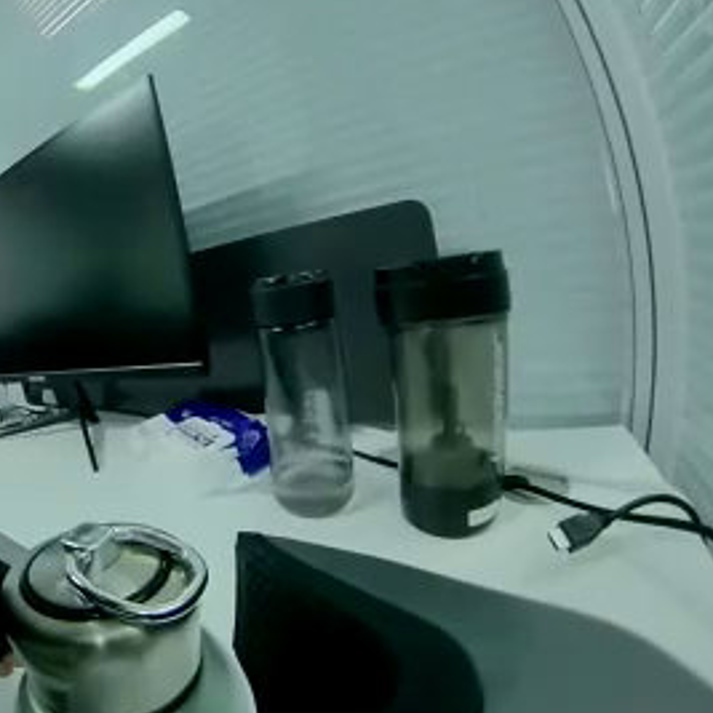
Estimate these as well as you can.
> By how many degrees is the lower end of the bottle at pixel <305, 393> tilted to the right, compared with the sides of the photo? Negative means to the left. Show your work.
Ends: lower <313, 516>; upper <289, 274>
Result: 6
